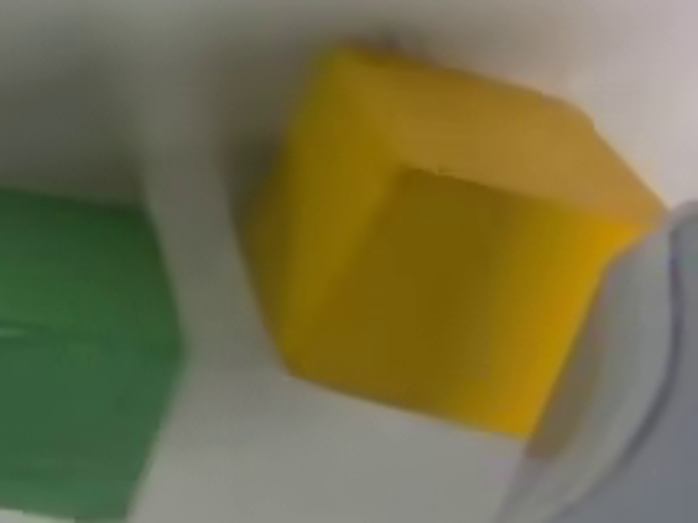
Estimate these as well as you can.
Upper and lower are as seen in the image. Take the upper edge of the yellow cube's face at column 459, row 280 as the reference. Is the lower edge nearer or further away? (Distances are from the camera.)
Further away

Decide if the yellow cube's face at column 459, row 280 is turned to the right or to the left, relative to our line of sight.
Right

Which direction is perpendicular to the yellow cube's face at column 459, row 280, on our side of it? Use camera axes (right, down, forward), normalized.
[0.17, 0.52, -0.84]

